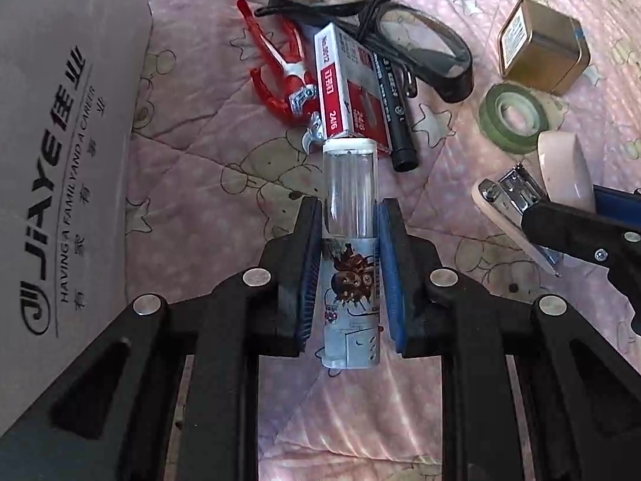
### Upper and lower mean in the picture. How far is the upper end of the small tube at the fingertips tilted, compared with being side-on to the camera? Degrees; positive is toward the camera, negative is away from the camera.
4

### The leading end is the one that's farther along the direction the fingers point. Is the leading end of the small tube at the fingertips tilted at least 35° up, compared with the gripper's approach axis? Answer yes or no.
Yes

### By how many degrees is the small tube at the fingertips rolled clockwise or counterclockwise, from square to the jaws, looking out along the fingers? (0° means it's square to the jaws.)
2° counterclockwise

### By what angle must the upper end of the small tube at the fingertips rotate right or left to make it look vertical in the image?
Turn it 2° right

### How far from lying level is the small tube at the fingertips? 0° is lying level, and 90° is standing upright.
14°

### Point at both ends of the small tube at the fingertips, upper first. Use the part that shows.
(346,138) and (353,368)

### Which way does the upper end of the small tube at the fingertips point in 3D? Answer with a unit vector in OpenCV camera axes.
(-0.02, -1.00, -0.02)

